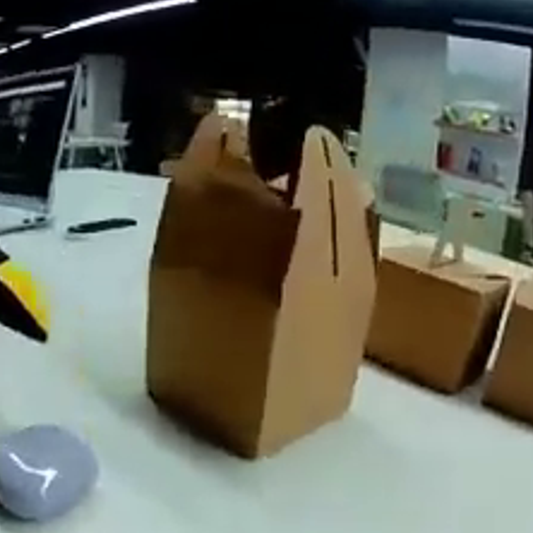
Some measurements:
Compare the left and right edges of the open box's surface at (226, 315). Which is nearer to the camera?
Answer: The right edge.
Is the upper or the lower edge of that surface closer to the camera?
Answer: The upper edge.
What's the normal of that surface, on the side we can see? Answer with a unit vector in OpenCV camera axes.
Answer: x=-0.61, y=0.08, z=-0.78
